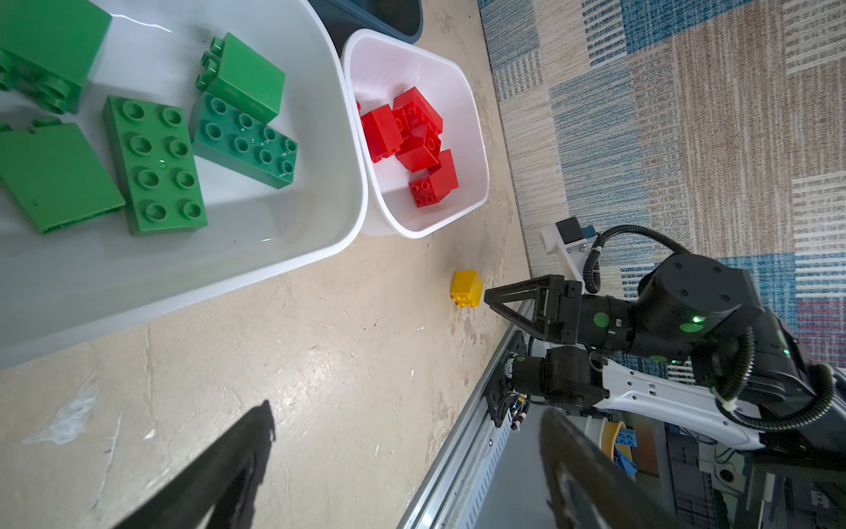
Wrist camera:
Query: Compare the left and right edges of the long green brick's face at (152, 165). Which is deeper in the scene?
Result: The right edge.
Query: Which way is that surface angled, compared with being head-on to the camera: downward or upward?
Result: Upward.
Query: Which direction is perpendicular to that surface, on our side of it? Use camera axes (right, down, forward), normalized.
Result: x=0.80, y=-0.10, z=-0.59
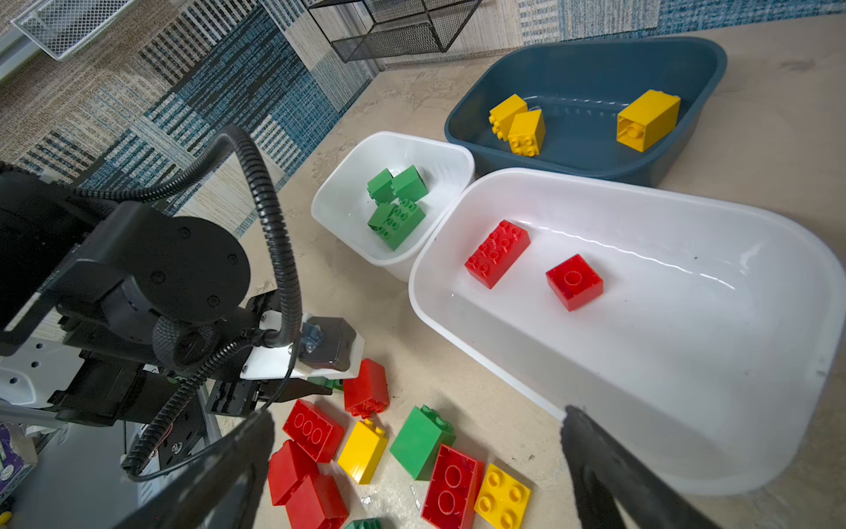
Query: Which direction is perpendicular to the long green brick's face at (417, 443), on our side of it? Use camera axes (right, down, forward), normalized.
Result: x=-0.45, y=-0.52, z=-0.73
